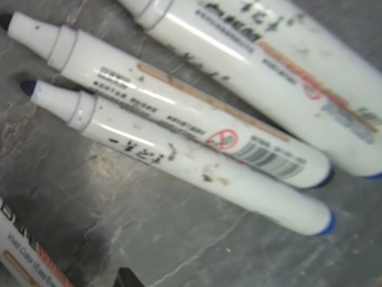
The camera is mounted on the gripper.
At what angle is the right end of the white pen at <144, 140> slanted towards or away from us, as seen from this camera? 37° away.
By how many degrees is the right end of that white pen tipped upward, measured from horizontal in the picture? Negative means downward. -26
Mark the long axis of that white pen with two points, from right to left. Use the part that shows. <331, 230> and <22, 82>
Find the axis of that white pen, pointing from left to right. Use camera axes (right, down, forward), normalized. (0.72, 0.38, 0.58)
